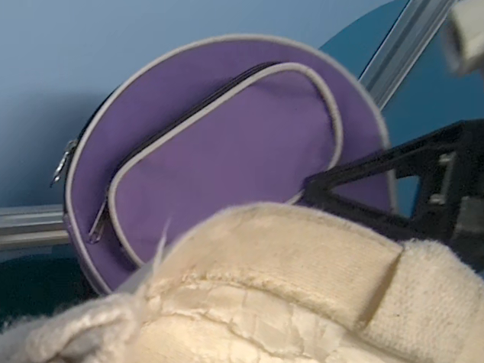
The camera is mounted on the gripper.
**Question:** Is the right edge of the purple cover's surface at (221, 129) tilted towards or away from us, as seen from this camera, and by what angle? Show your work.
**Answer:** Normal (right, down, forward): x=0.45, y=0.06, z=-0.89
Result: away by 25 deg

